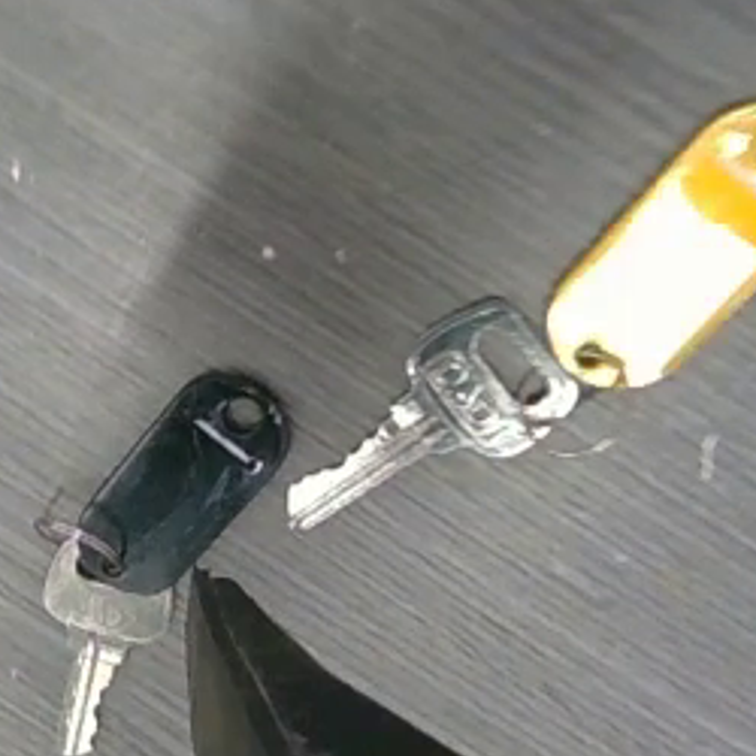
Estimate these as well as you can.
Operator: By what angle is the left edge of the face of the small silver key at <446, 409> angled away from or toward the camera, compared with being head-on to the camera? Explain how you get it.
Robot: Normal (right, down, forward): (-0.08, 0.34, -0.94)
Result: away by 2 deg
